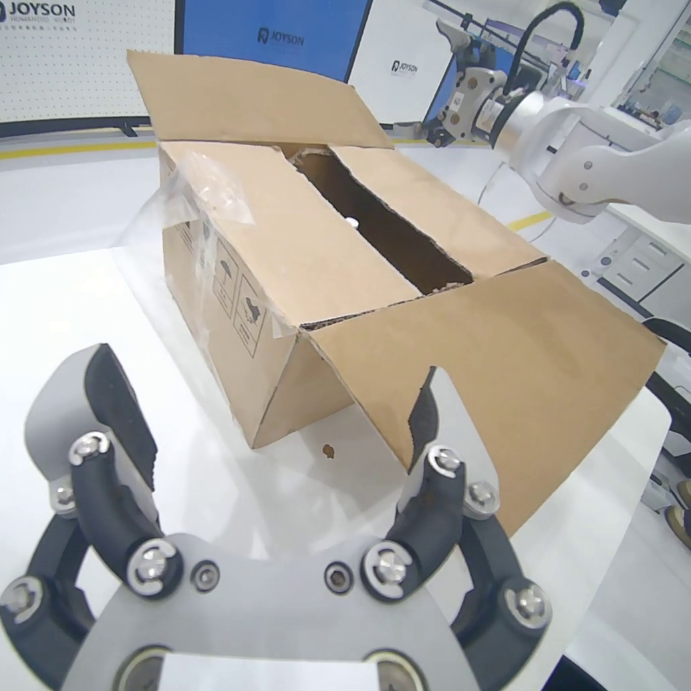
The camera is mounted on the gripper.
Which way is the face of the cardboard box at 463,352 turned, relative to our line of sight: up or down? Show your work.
Normal (right, down, forward): (0.36, -0.60, -0.71)
Result: up

